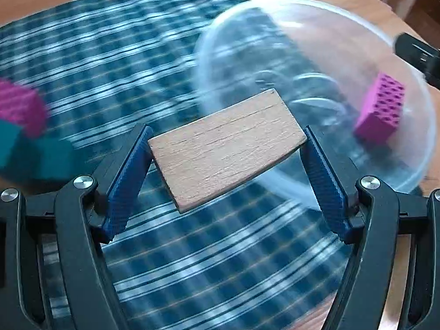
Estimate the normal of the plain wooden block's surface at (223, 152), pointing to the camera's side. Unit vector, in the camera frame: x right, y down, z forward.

[0.13, -0.25, -0.96]

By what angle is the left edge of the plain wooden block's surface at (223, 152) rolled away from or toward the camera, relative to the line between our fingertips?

toward by 8°

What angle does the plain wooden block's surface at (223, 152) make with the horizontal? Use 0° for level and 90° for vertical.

8°

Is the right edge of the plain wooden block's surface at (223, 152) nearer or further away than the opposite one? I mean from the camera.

further away

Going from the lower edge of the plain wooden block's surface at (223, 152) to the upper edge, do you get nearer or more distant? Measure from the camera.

more distant

